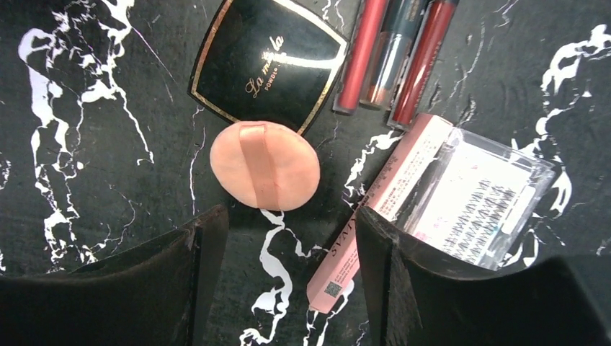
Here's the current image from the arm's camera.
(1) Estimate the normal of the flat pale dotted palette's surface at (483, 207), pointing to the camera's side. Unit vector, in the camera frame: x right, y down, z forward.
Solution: (0.01, 0.27, -0.96)
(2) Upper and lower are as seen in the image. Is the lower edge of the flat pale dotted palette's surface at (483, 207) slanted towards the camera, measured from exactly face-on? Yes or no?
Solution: no
